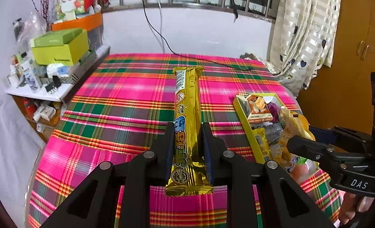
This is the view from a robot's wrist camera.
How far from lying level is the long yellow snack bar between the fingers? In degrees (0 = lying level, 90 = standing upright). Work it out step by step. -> Ends: upper (186, 66); lower (188, 196)
Axis, lower to upper (right, down, forward): (-0.02, -0.91, 0.42)
Up: (0.07, -0.67, -0.73)
Result: 17 deg
